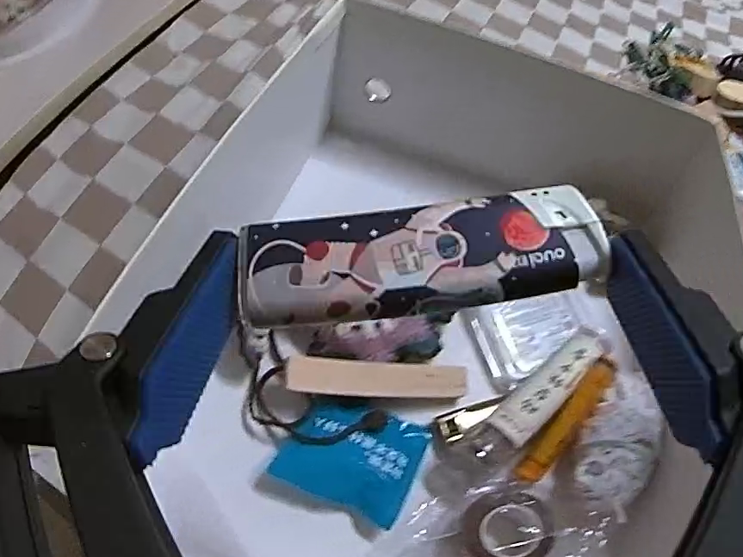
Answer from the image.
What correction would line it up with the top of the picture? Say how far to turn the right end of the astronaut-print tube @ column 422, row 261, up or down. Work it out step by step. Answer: Ends: right column 605, row 228; left column 237, row 280
Result: Turn it down by 8°
